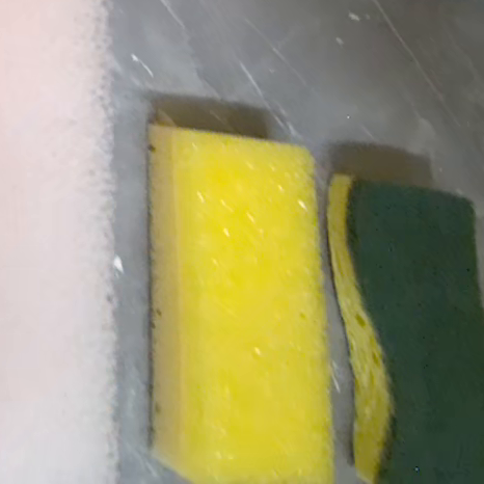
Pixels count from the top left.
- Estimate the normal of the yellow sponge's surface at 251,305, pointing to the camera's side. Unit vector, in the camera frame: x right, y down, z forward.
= [0.73, 0.13, -0.67]
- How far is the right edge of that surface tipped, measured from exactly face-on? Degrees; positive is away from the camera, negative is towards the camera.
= 48
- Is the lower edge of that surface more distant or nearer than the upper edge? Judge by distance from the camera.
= more distant
